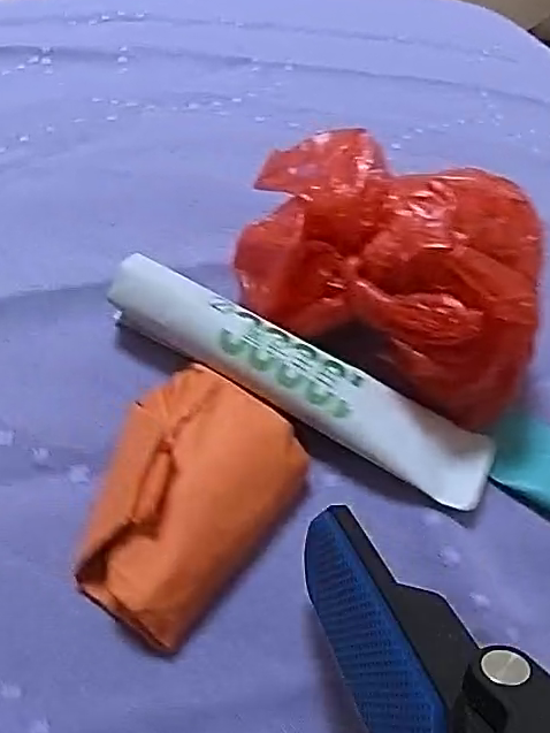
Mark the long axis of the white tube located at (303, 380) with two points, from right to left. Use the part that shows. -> (487, 486) and (115, 277)
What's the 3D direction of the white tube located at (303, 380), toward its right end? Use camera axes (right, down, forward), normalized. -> [0.87, 0.48, -0.13]
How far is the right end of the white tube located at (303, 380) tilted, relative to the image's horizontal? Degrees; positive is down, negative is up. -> 29
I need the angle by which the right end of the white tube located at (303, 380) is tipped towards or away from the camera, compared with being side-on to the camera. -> 6 degrees towards.
